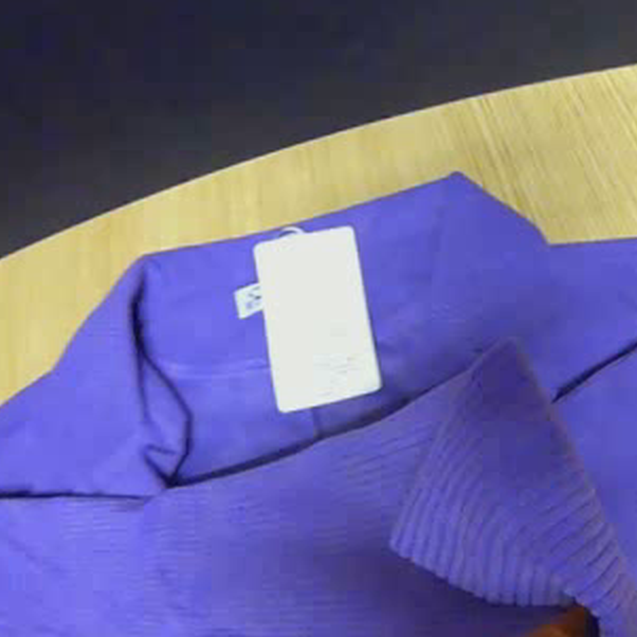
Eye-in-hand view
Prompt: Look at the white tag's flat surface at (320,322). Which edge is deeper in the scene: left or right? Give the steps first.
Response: Normal (right, down, forward): [-0.31, -0.39, -0.87]
Result: The left edge.

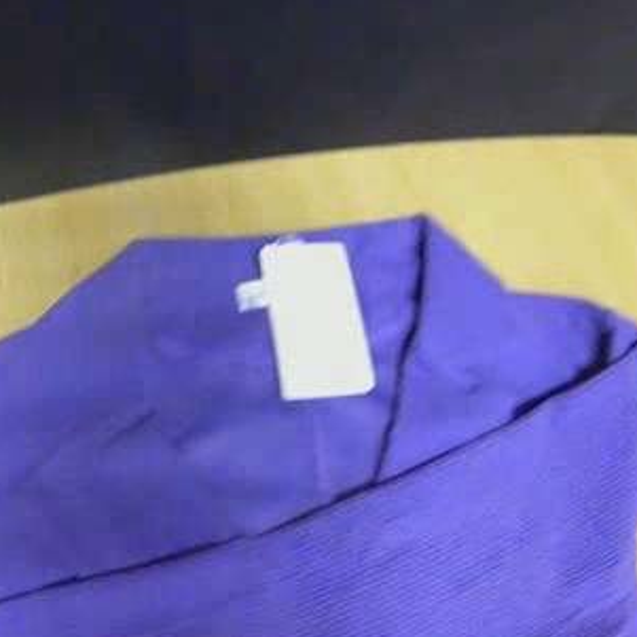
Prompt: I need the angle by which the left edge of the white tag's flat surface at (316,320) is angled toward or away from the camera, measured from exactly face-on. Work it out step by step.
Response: Normal (right, down, forward): [0.16, -0.43, -0.89]
Result: 10° toward the camera.

